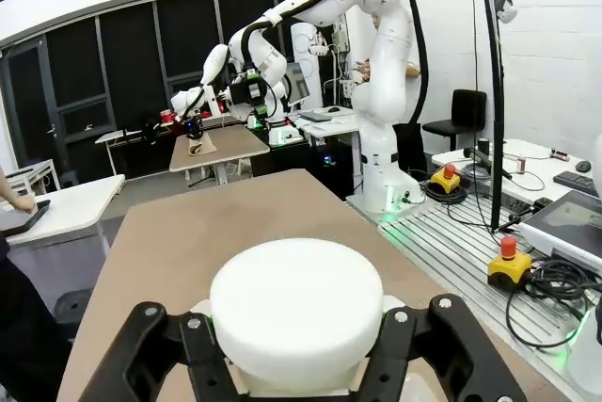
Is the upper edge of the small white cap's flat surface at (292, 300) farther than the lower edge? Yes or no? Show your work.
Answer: Normal (right, down, forward): x=-0.07, y=-0.87, z=-0.50
Result: Yes
